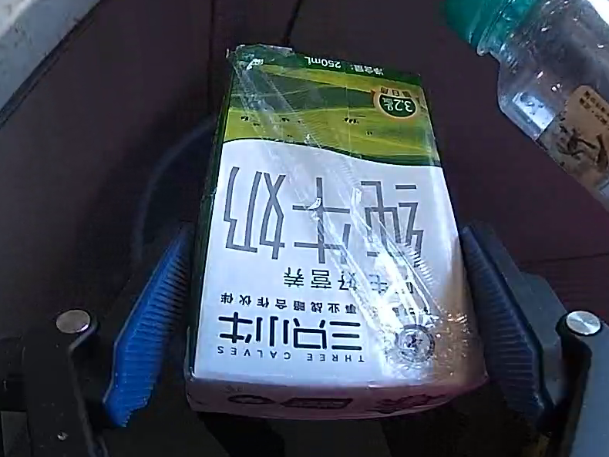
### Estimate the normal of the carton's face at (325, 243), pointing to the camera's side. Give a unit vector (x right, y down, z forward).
(0.15, -0.47, -0.87)

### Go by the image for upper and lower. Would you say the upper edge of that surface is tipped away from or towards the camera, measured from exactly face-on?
Away

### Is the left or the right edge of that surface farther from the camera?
Right

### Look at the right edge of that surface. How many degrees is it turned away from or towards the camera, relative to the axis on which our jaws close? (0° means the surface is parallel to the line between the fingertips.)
Away by 10°

